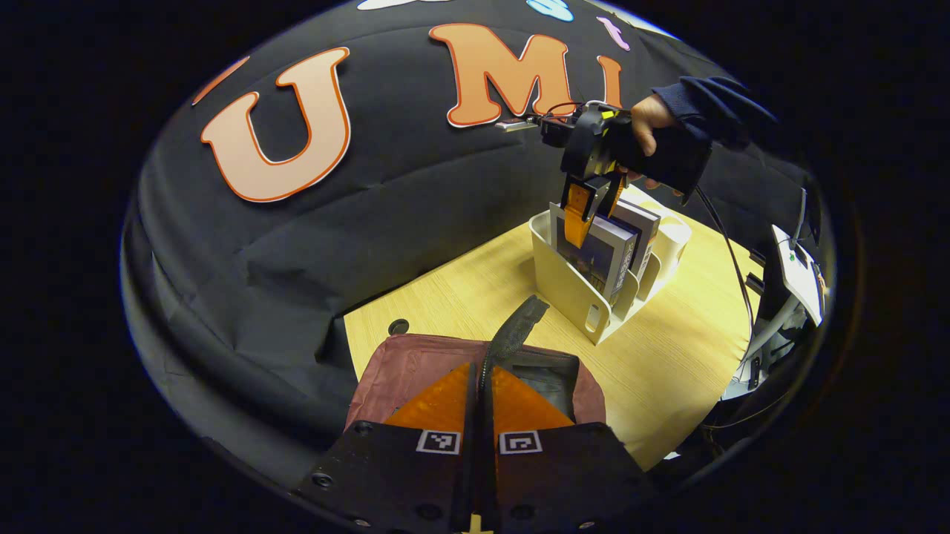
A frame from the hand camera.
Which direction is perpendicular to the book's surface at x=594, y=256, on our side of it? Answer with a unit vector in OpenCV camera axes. x=-0.88, y=0.41, z=-0.24
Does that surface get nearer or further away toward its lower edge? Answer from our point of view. further away
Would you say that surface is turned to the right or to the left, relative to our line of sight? left
